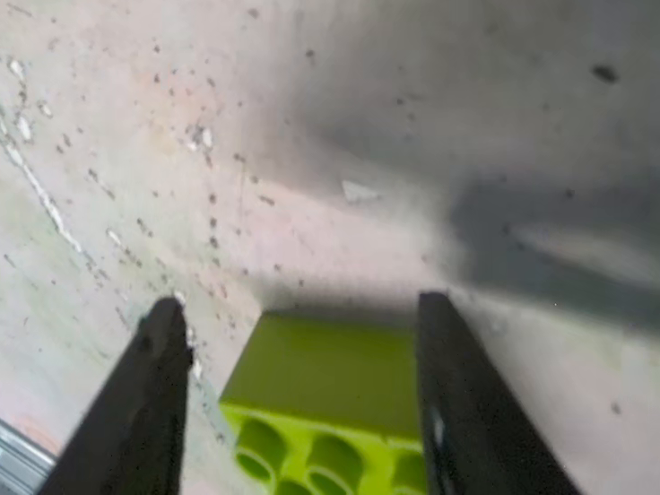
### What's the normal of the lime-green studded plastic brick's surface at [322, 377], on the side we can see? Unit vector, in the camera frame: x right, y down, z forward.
x=-0.24, y=-0.79, z=-0.57

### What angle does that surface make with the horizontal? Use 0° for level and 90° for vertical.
83 degrees

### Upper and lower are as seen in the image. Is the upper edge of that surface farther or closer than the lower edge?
farther

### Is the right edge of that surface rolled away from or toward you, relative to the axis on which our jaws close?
toward

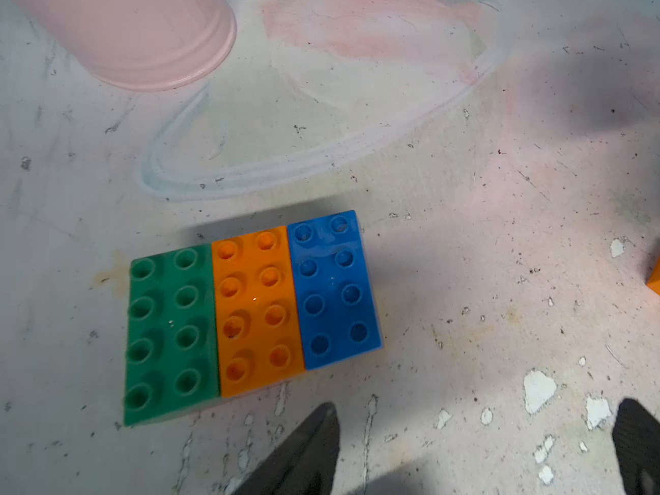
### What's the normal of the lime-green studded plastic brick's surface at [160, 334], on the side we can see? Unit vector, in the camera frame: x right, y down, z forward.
x=-0.21, y=-0.34, z=-0.92

